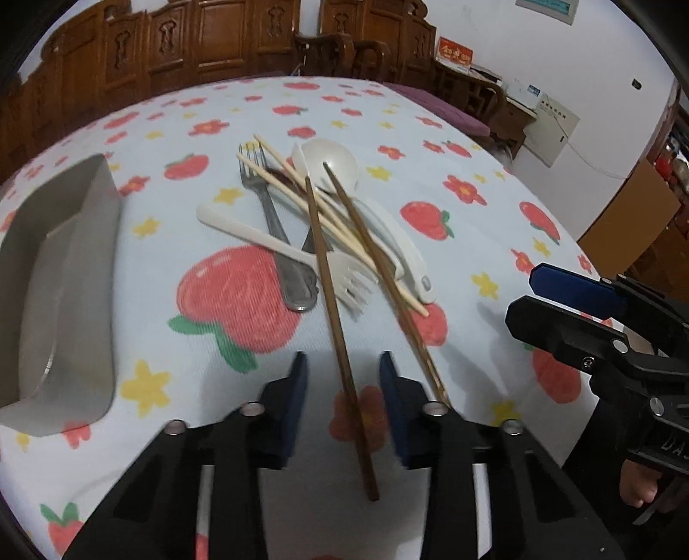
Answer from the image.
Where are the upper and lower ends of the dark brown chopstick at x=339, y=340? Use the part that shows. x=306, y=176 and x=375, y=500
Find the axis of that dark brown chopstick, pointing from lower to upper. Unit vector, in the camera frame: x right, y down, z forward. x=-0.20, y=-0.86, z=0.47
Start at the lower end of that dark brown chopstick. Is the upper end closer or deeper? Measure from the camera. deeper
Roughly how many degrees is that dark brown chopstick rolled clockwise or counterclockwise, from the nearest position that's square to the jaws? counterclockwise by 15 degrees
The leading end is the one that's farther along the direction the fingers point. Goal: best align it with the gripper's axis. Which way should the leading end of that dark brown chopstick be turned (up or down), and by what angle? turn it down by 49 degrees
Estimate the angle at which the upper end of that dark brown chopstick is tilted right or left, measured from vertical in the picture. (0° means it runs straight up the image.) left by 12 degrees
